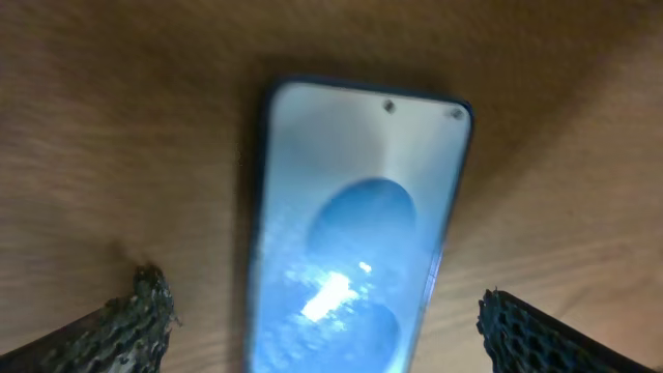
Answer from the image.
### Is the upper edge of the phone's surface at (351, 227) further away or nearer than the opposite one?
nearer

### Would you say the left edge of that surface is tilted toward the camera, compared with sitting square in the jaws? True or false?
true

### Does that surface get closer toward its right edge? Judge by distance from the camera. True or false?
false

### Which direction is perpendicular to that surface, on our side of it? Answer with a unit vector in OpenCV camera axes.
[0.39, 0.33, -0.86]

